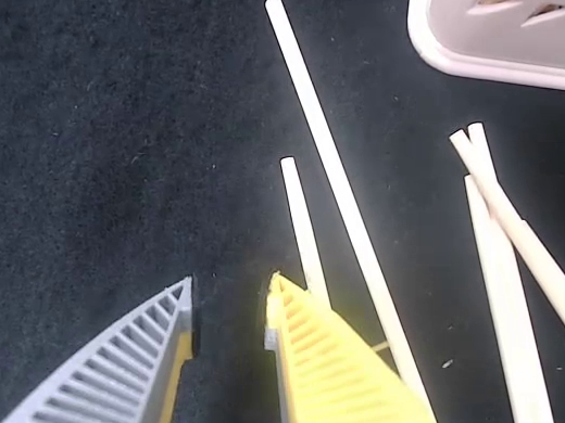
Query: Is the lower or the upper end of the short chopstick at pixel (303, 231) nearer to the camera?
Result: the lower end
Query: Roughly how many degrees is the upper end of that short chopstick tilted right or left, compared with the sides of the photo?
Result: 13° left
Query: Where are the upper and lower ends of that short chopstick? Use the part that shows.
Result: (286, 157) and (321, 305)
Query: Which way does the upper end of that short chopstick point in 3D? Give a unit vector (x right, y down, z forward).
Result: (-0.22, -0.96, 0.20)
